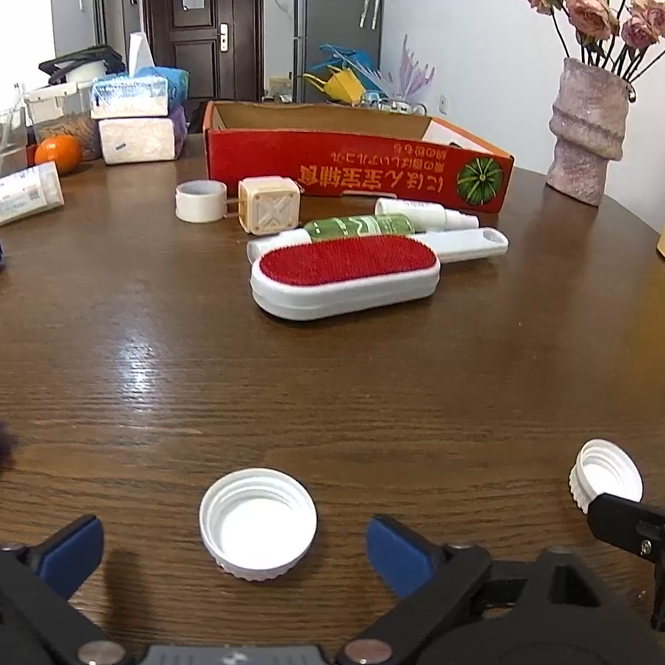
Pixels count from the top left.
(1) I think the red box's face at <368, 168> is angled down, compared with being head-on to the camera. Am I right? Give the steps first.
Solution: Normal (right, down, forward): (0.18, 0.63, -0.75)
Result: Yep.
